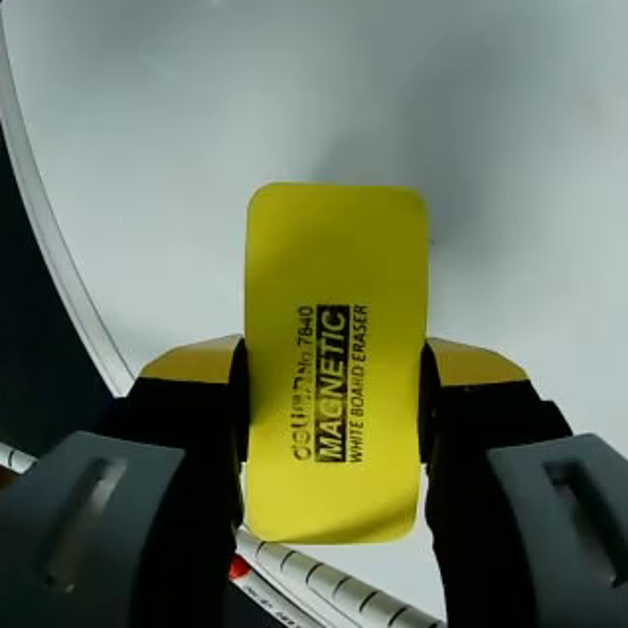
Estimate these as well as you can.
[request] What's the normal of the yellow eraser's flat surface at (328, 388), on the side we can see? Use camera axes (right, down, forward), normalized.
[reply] (0.00, 0.09, -1.00)
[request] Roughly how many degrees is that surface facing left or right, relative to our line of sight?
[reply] 2 deg right
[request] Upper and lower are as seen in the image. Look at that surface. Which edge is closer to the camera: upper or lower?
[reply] upper
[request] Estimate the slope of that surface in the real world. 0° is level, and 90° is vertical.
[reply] 4 deg
